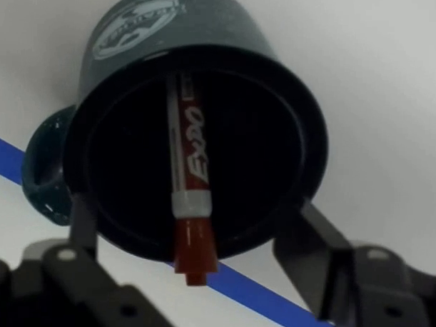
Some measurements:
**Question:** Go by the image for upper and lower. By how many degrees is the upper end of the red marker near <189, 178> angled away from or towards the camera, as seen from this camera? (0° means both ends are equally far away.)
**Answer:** 7 degrees away from the camera

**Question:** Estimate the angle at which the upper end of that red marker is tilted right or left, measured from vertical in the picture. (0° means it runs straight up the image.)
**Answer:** 4 degrees left

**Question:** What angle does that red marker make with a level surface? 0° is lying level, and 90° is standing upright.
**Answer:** 45 degrees

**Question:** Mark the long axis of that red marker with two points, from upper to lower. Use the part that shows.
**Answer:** <182, 72> and <196, 285>

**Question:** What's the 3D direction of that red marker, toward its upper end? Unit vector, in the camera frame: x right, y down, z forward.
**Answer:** (-0.07, -0.99, 0.15)

